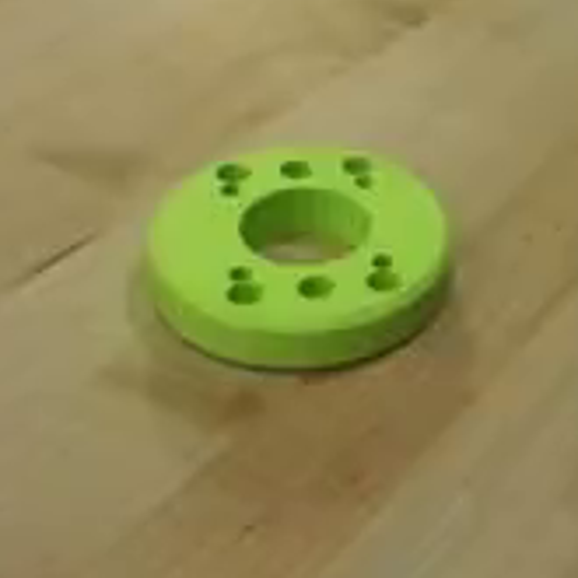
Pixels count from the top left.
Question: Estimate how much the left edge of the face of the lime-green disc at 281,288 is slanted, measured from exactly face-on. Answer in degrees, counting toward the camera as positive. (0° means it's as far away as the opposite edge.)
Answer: -5

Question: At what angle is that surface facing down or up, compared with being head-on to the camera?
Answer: Up by 43 degrees.

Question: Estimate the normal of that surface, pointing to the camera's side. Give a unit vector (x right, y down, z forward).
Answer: (-0.06, -0.68, -0.73)

